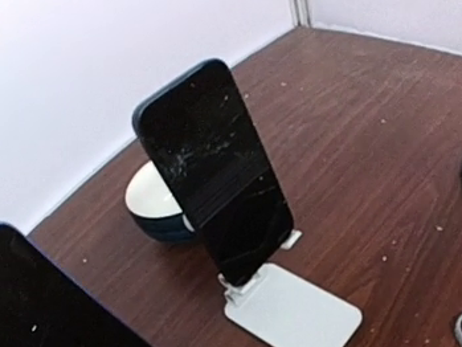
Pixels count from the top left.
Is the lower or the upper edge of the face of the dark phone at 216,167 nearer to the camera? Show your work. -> Normal (right, down, forward): x=0.63, y=0.13, z=-0.76
Result: upper
